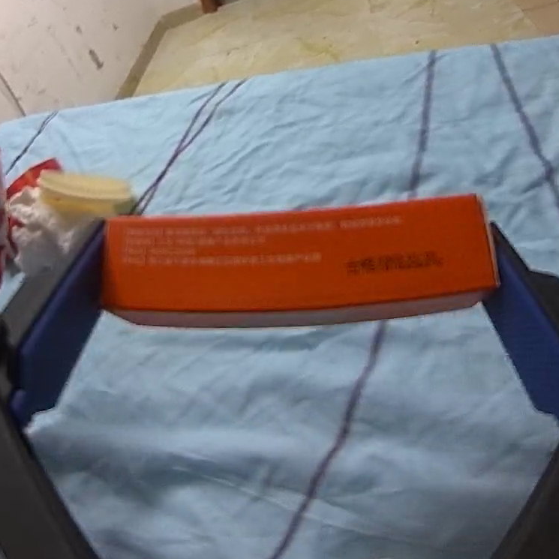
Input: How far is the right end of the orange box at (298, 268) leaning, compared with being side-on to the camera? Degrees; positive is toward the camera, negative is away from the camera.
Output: 3
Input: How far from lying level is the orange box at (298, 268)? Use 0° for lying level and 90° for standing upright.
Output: 13°
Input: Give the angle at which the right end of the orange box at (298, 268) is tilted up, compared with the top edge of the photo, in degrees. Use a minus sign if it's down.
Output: 5
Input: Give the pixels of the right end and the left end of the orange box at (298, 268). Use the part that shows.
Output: (493, 242) and (101, 275)
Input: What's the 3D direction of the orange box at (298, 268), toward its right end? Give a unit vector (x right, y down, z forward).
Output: [0.99, -0.08, -0.08]
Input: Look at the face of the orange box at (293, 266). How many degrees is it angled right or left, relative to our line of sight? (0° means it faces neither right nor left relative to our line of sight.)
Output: left by 4°
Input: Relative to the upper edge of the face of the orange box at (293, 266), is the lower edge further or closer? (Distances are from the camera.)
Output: closer
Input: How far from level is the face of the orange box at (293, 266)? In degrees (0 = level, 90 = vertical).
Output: 24°
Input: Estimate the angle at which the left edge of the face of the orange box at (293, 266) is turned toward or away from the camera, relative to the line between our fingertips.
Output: away by 4°
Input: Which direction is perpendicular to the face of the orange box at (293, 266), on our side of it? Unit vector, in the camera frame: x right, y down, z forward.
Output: [-0.10, -0.21, -0.97]
